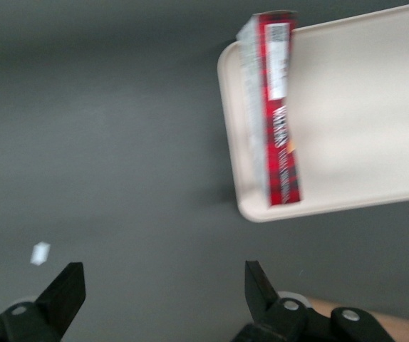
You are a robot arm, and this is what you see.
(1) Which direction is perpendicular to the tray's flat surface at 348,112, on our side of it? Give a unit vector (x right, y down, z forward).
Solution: (0.02, 0.23, -0.97)
